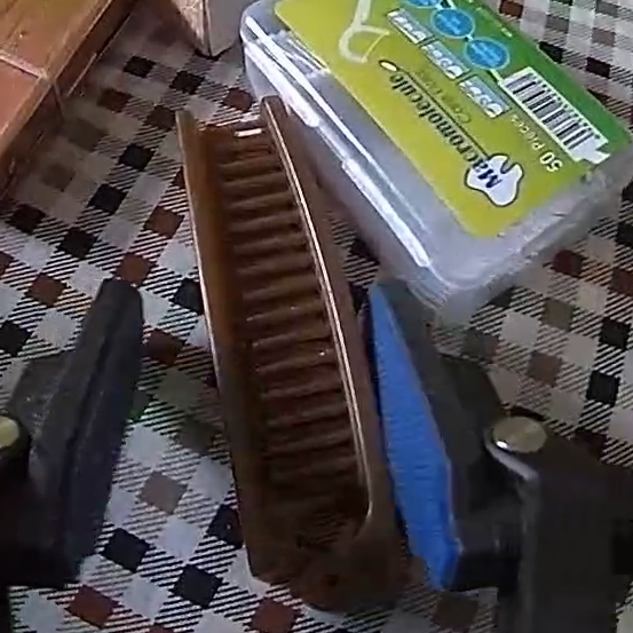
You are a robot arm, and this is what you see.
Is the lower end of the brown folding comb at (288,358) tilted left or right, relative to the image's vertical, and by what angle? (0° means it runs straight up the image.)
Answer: Right by 12 degrees.
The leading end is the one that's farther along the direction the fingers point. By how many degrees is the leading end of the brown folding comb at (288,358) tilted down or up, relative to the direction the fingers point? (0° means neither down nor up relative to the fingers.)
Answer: Up by 35 degrees.
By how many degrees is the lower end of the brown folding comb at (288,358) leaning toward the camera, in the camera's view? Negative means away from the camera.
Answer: 23
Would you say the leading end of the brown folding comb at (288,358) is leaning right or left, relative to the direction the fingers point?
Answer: Left.
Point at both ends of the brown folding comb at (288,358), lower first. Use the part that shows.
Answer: (340,610) and (236,103)
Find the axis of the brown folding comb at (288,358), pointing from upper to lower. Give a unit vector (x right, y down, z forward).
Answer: x=0.21, y=0.90, z=-0.39
